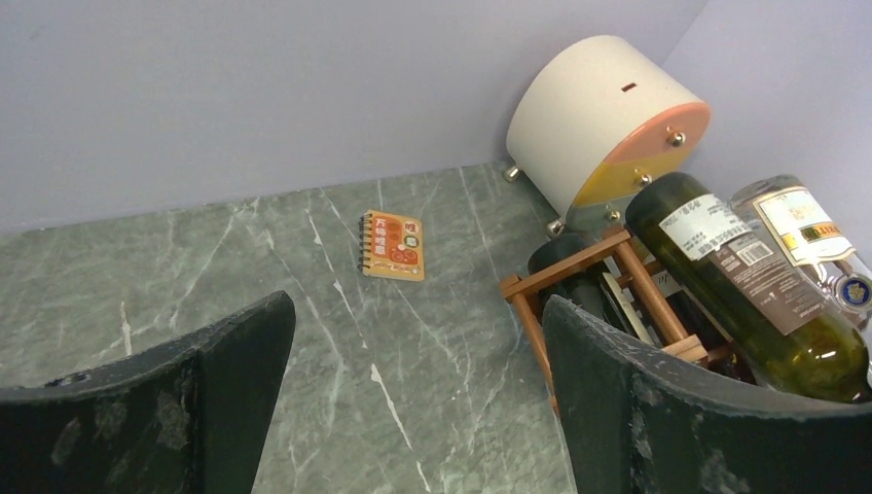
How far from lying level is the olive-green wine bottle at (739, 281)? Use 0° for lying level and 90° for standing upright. 2°
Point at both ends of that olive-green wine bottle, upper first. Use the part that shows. (647, 185) and (859, 404)
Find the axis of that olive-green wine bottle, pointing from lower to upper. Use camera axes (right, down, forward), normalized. [-0.45, -0.76, 0.47]
